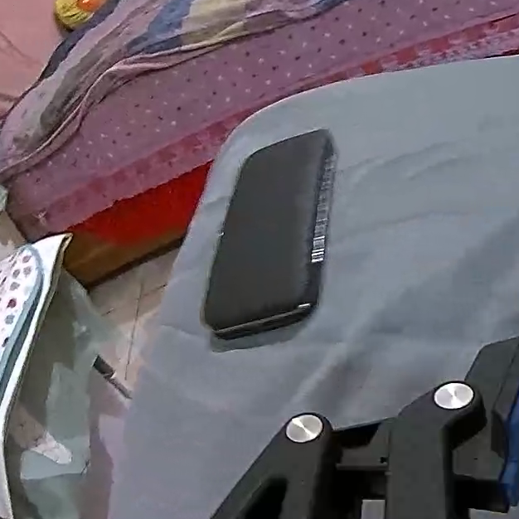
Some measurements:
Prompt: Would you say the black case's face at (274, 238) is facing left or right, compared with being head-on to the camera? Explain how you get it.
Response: Normal (right, down, forward): (-0.52, -0.62, -0.59)
Result: left

